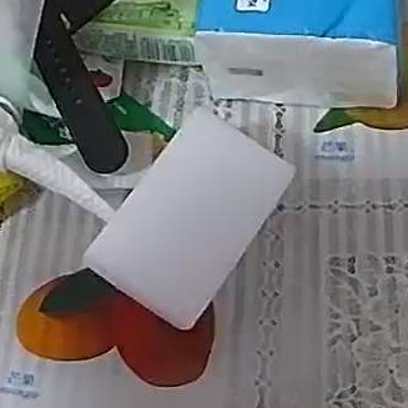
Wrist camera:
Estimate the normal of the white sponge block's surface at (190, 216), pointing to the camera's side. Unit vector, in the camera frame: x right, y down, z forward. (0.16, -0.11, -0.98)
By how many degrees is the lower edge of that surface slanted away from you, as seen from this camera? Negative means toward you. -6
